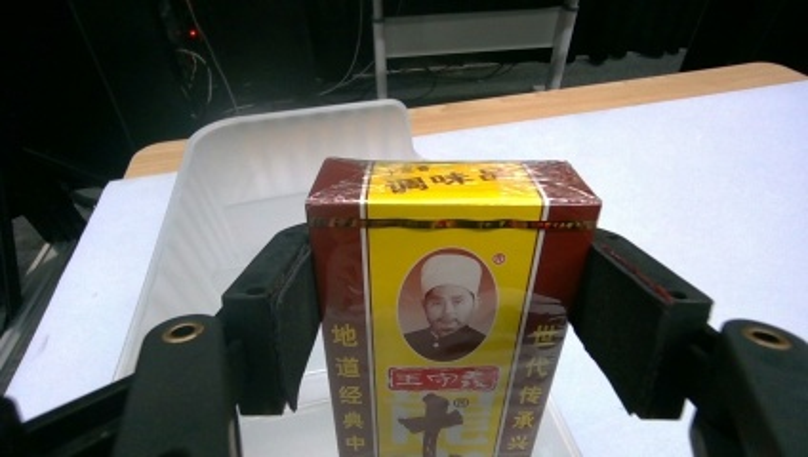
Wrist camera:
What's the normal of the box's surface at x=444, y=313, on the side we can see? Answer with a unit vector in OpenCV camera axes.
[0.00, 0.42, -0.91]
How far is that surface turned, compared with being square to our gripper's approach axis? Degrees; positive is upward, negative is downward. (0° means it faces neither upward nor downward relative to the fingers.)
-7
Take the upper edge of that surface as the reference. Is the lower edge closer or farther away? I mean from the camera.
Farther away.
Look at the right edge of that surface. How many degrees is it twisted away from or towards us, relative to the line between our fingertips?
0°.
